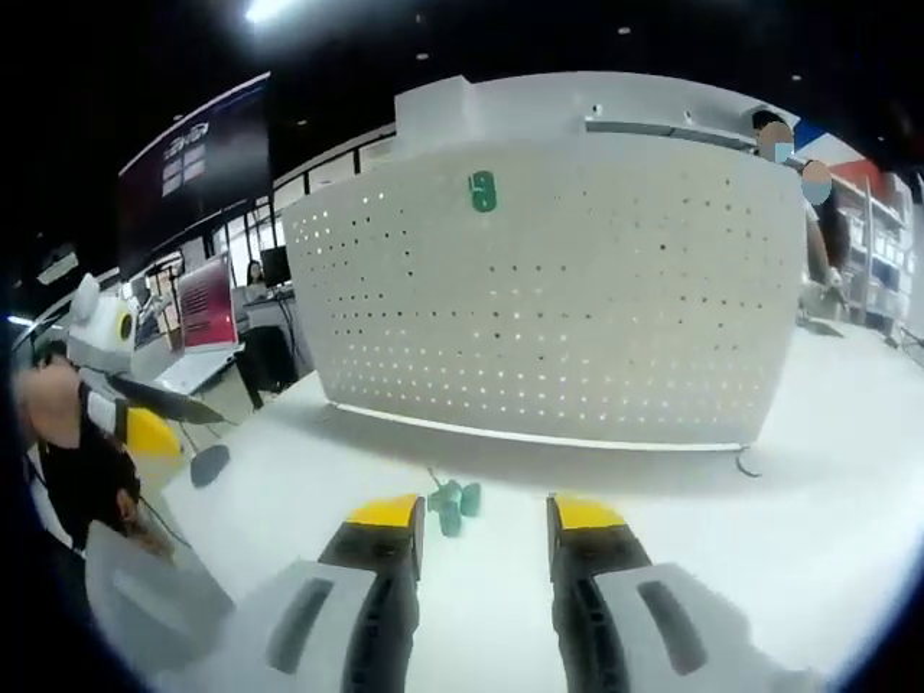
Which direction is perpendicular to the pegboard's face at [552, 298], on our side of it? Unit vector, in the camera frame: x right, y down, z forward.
[-0.37, 0.40, -0.84]
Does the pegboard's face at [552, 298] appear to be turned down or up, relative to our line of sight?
Down
